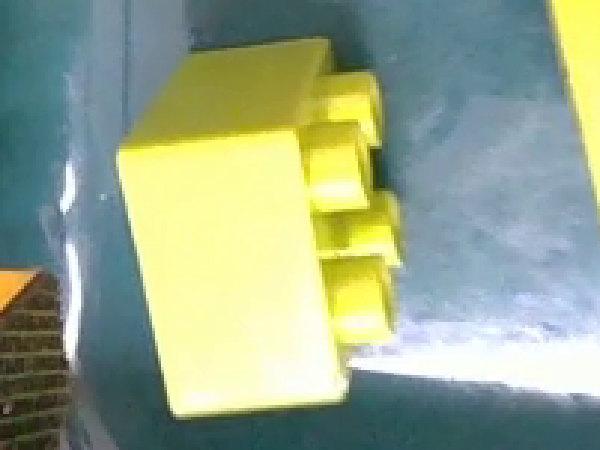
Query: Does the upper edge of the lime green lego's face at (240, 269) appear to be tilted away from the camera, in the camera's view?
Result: no
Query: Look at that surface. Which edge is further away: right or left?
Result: left
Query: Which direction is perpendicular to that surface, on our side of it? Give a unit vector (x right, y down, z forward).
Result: x=-0.10, y=0.45, z=-0.89
